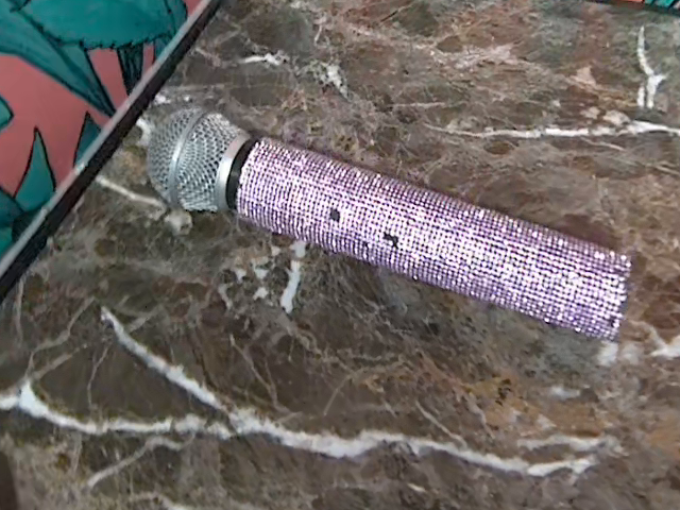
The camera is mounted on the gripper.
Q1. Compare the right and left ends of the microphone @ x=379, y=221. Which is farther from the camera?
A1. Left.

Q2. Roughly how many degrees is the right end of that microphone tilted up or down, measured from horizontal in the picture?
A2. Down by 19 degrees.

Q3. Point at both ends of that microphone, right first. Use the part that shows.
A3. x=624, y=305 and x=147, y=141

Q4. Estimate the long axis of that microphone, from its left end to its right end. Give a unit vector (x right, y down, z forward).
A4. x=0.92, y=0.31, z=-0.24

